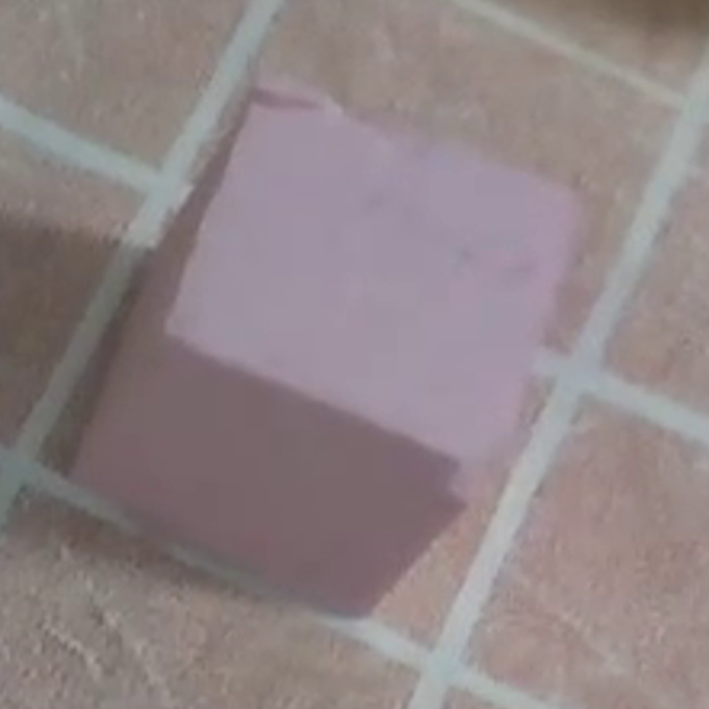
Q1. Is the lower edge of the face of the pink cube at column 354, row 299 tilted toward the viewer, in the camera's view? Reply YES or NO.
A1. YES

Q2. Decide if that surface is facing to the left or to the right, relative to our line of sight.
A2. To the right.

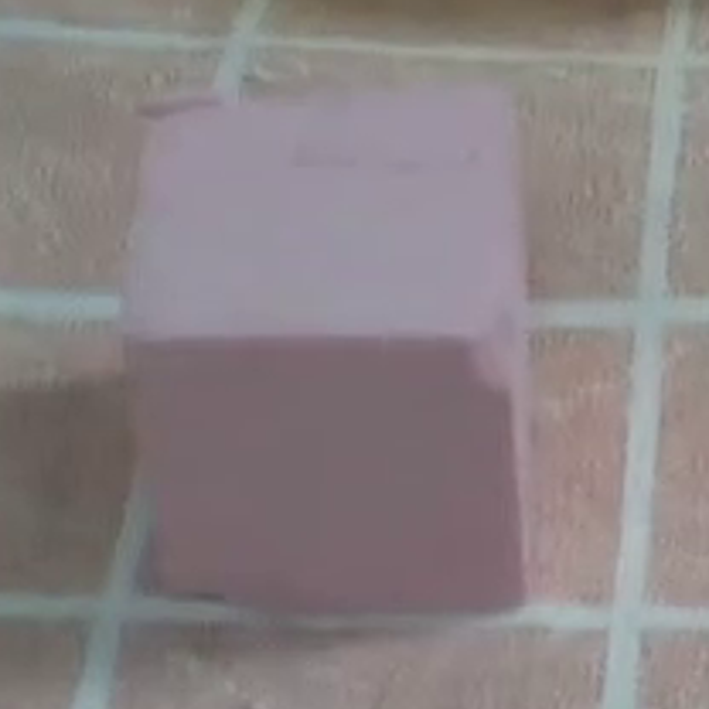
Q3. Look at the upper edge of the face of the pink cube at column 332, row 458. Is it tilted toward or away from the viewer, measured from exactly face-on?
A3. Toward the viewer.

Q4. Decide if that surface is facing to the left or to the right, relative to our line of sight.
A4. To the left.

